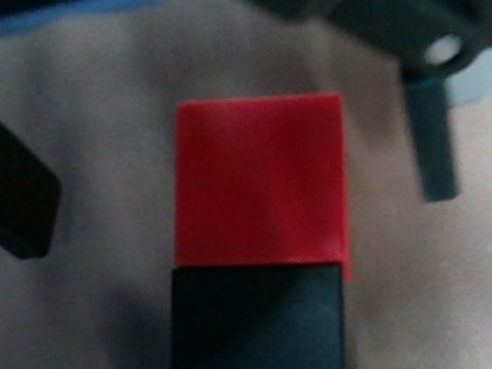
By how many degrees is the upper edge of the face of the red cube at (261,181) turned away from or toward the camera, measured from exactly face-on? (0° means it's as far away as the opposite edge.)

14 degrees away from the camera

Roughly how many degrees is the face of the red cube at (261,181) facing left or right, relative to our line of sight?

8 degrees left

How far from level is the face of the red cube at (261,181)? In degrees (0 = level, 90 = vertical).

5 degrees

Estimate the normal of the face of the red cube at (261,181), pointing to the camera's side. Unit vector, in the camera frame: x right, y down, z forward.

[-0.16, -0.24, -0.96]

